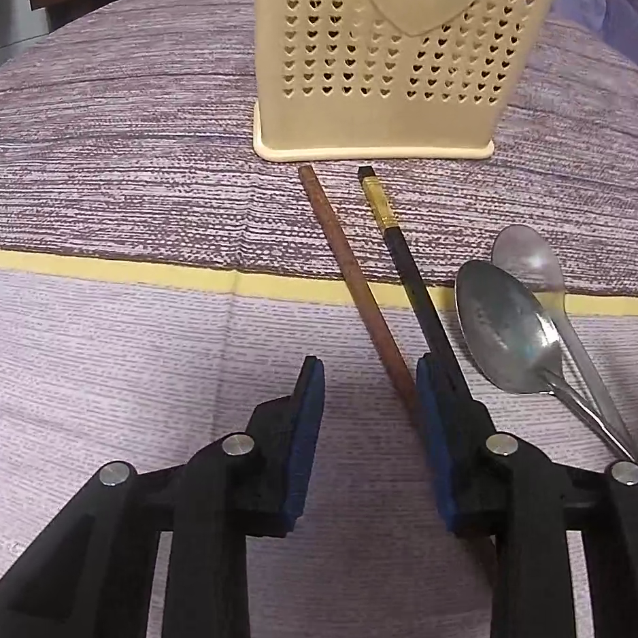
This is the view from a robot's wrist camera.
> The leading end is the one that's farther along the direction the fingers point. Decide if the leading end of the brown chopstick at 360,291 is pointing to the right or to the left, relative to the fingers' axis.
Left.
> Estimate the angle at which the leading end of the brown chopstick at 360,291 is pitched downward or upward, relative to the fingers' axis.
40 degrees up.
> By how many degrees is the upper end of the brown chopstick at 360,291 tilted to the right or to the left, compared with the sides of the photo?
25 degrees left.
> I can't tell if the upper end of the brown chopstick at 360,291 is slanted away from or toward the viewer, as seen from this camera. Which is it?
Away.
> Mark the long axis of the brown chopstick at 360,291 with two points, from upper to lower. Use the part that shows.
303,165 and 419,415
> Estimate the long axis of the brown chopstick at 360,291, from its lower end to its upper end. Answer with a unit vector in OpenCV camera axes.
[-0.32, -0.83, 0.45]
